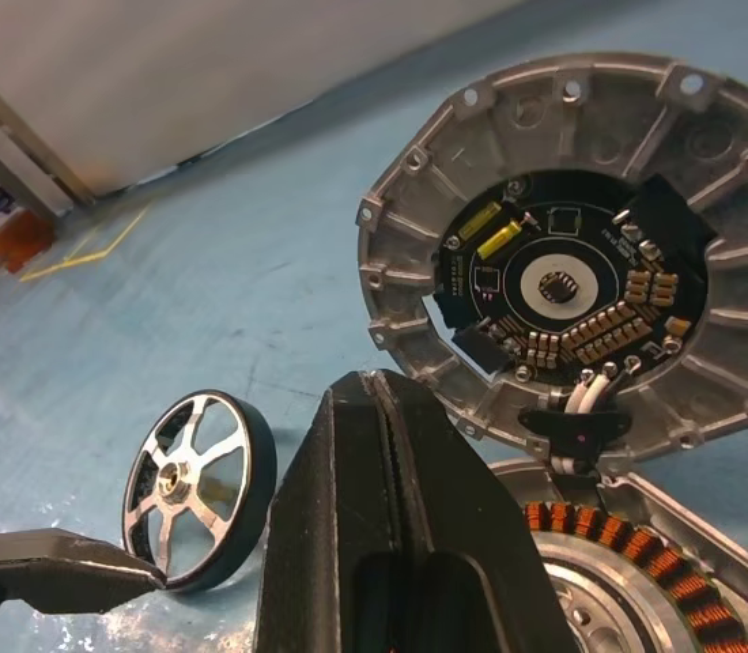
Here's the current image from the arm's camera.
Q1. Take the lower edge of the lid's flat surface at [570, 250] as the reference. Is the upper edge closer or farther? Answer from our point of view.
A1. Closer.

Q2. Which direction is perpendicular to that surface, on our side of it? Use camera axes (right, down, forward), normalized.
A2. [-0.40, 0.49, -0.77]

